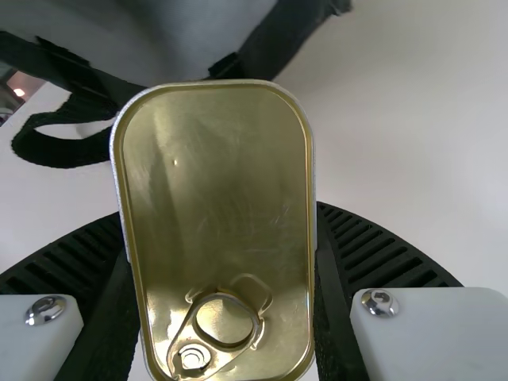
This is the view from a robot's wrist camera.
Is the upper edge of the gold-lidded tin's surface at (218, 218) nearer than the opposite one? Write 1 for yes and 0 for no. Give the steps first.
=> Normal (right, down, forward): x=0.08, y=0.11, z=-0.99
Result: 1
